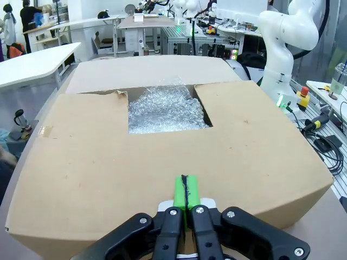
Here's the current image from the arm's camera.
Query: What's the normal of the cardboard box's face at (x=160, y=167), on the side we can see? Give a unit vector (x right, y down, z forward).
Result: [0.03, -0.78, -0.62]
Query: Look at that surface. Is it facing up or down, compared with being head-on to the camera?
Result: up
